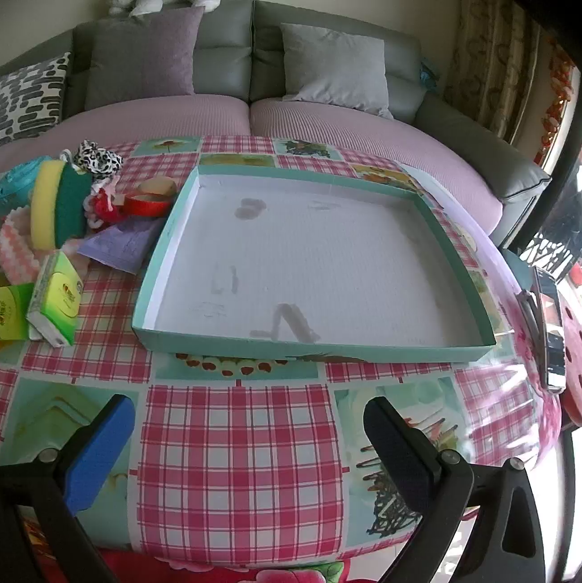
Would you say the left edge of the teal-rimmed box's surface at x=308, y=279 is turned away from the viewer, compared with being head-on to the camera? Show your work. Normal (right, down, forward): (0.15, -0.62, -0.77)
Result: No.
